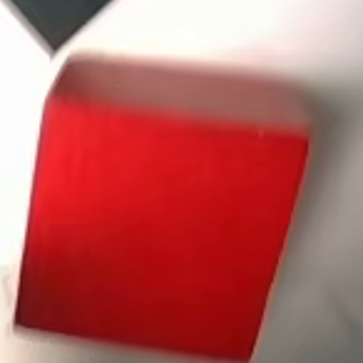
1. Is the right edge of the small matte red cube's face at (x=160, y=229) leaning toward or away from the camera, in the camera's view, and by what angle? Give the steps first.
Normal (right, down, forward): (0.03, 0.30, -0.95)
Result: Away from the camera by 1°
